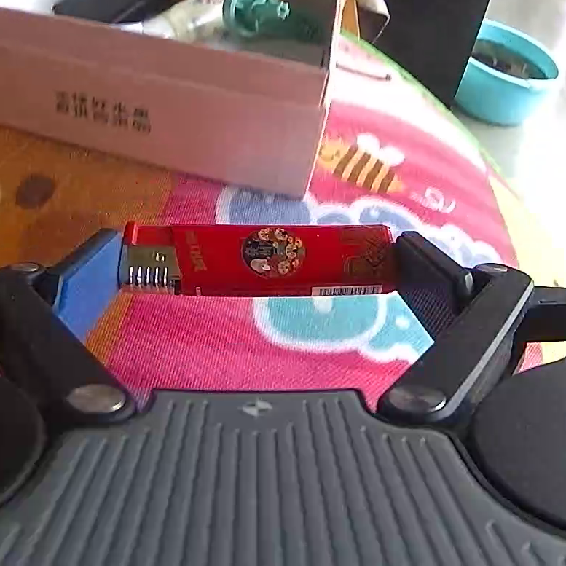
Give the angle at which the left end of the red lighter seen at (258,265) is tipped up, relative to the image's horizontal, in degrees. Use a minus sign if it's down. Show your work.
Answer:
Ends: left (121,259); right (395,264)
Result: 1
